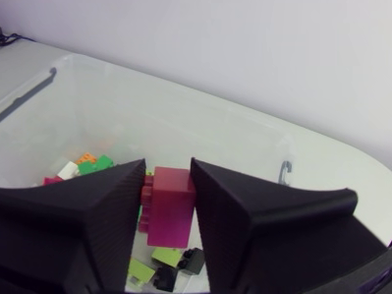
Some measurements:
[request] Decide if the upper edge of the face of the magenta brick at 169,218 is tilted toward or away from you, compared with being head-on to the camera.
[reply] toward
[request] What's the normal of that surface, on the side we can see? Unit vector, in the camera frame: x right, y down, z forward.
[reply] [0.14, 0.26, -0.96]
